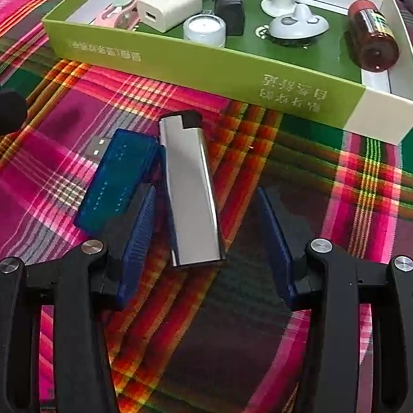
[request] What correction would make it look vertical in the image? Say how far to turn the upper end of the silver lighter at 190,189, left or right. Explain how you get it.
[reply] Ends: upper 180,111; lower 200,267
Result: turn it 7 deg right
